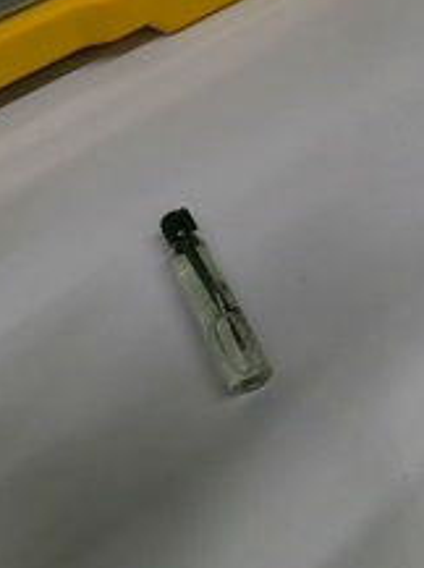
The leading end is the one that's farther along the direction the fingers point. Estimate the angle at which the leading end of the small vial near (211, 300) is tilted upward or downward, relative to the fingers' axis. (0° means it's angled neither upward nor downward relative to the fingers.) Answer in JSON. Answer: {"direction": "up", "degrees": 40}
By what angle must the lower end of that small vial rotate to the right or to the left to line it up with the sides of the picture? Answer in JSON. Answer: {"turn": "left", "degrees": 26}
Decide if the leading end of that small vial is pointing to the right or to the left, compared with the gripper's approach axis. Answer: left
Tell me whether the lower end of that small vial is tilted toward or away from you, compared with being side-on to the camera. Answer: toward
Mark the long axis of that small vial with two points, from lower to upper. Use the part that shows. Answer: (255, 388) and (168, 213)
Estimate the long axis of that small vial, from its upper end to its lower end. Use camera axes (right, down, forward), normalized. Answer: x=0.40, y=0.79, z=-0.47
